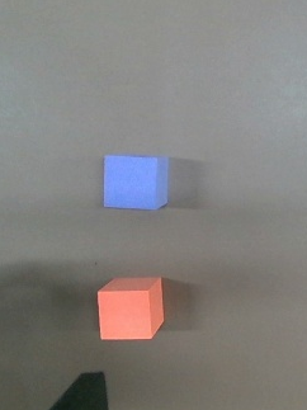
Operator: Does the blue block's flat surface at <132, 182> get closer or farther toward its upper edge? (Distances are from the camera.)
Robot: closer
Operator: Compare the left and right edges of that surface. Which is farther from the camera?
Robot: left
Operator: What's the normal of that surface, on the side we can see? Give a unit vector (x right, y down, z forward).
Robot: x=-0.30, y=0.18, z=-0.94
